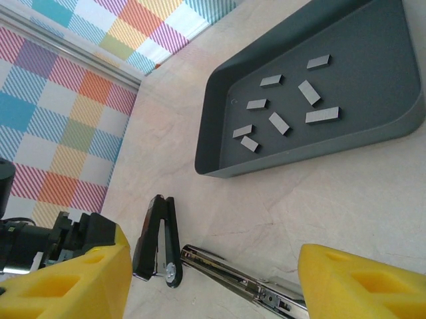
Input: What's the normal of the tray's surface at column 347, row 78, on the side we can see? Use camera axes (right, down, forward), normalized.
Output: (-0.75, -0.32, -0.58)
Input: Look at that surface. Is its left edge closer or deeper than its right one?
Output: Deeper
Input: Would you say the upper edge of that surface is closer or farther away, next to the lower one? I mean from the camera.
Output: Farther away
